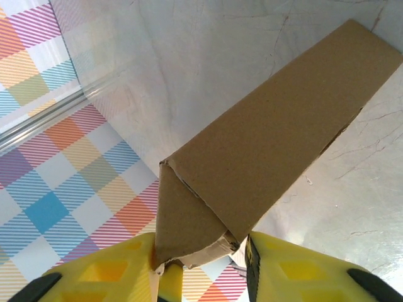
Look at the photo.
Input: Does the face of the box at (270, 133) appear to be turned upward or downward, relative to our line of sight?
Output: up
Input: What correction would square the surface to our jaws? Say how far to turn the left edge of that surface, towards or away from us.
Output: turn it away from us by 4°
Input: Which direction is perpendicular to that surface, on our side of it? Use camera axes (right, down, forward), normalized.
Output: x=0.06, y=-0.46, z=-0.88
